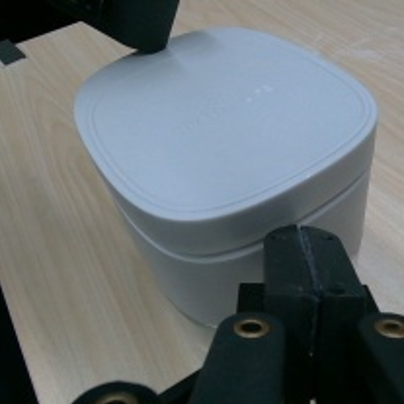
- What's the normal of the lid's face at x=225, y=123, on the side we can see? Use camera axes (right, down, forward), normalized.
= [-0.17, -0.67, -0.73]
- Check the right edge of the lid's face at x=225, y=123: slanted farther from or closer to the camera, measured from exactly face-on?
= Closer to the camera.
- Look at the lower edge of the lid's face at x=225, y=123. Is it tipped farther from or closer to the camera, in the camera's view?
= Closer to the camera.
